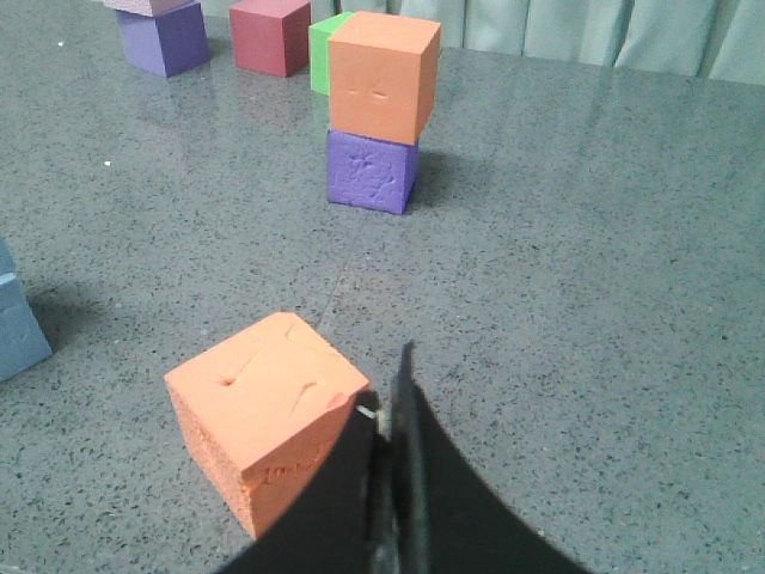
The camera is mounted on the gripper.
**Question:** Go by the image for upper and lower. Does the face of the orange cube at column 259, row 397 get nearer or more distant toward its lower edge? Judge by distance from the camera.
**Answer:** Nearer.

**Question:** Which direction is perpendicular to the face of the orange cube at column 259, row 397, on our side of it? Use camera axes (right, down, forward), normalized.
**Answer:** x=0.05, y=-0.74, z=-0.67

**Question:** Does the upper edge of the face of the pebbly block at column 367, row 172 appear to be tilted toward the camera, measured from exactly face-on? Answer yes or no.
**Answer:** Yes.

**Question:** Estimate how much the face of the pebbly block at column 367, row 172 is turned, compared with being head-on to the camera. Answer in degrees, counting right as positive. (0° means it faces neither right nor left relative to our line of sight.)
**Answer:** -18

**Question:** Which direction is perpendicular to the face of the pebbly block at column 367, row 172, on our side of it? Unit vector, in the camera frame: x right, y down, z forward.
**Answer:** x=-0.25, y=0.64, z=-0.72

